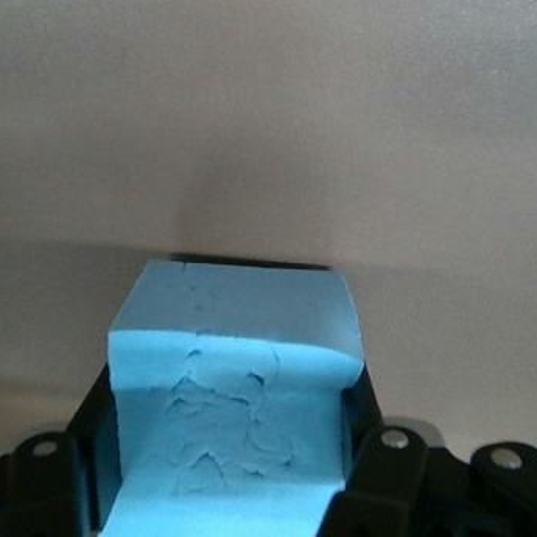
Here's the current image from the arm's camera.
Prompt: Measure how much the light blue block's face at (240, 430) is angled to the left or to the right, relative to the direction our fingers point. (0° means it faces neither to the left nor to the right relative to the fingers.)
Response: 0°

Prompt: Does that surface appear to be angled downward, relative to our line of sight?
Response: Yes

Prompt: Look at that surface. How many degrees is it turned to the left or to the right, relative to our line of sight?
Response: 3° left

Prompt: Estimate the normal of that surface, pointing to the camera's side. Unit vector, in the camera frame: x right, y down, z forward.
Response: (0.00, 0.15, -0.99)

